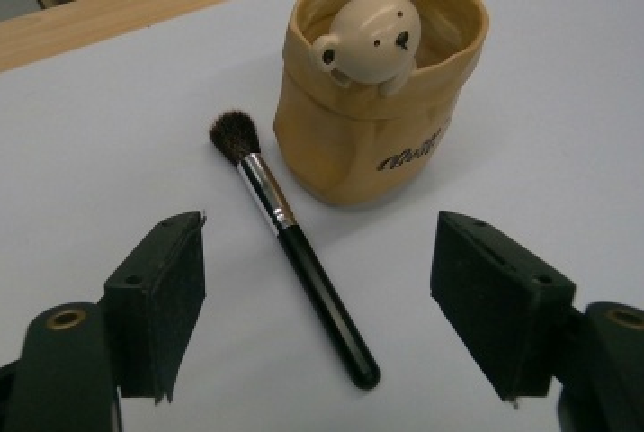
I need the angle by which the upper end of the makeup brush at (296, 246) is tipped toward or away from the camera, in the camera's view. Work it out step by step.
Ends: upper (223, 114); lower (373, 387)
Axis, lower to upper (right, down, forward): (-0.48, -0.79, 0.39)
Result: 24 degrees away from the camera
